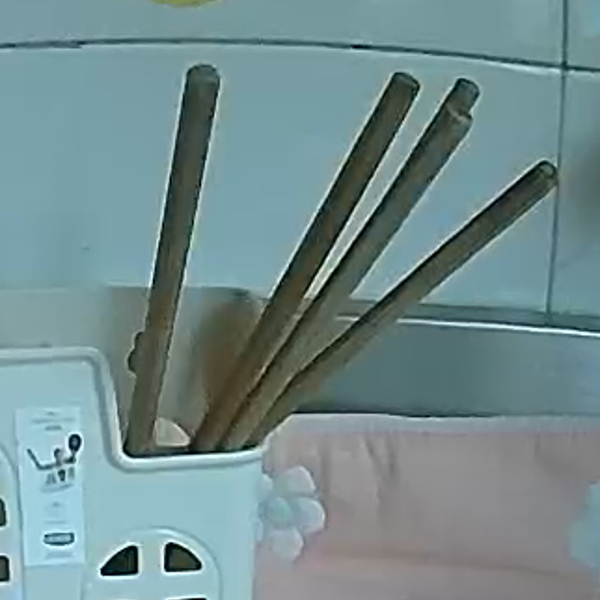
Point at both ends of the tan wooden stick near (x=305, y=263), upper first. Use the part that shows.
(x=411, y=75) and (x=198, y=453)
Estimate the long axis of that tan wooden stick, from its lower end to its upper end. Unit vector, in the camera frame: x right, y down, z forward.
[0.45, -0.78, -0.44]
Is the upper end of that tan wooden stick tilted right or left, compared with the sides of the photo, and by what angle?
right by 29 deg
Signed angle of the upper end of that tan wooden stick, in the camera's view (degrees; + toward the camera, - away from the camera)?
25
